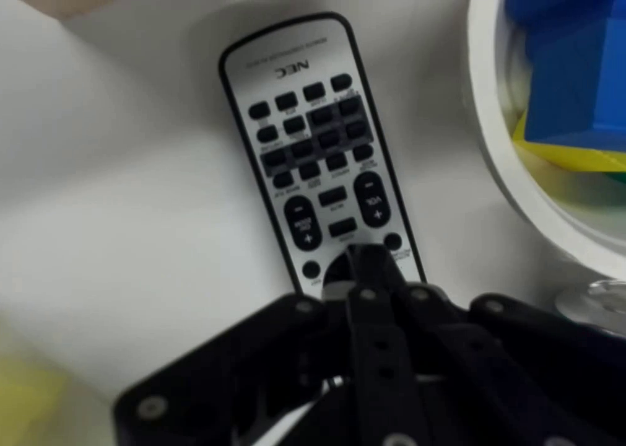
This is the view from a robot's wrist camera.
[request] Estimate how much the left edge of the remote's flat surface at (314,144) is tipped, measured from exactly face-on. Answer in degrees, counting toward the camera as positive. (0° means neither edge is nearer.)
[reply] 7
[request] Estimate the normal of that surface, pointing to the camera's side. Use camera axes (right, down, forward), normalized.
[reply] (0.11, 0.20, -0.97)
